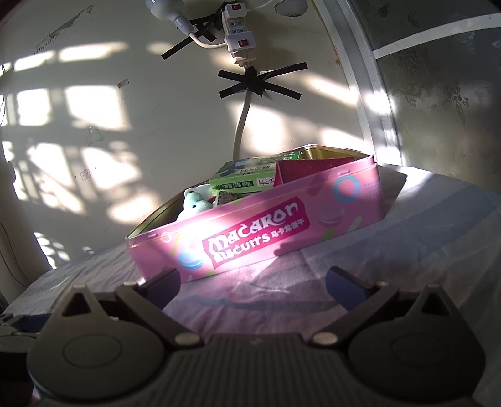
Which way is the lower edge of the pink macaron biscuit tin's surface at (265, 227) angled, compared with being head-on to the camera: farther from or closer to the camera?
Farther.

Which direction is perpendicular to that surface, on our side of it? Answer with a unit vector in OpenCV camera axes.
(0.01, 0.28, -0.96)

